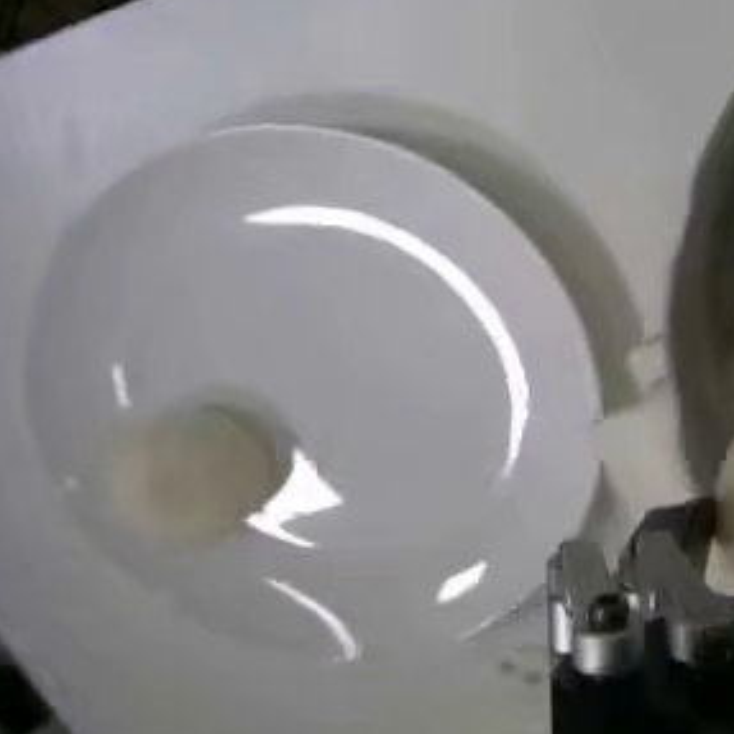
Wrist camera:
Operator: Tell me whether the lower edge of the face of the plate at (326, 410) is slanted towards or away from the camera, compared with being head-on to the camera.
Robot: Away from the camera
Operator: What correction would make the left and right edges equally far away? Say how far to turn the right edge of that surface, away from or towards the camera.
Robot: Turn it away from the camera by 28 degrees
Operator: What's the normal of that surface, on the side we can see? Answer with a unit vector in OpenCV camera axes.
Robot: x=-0.42, y=0.30, z=-0.86
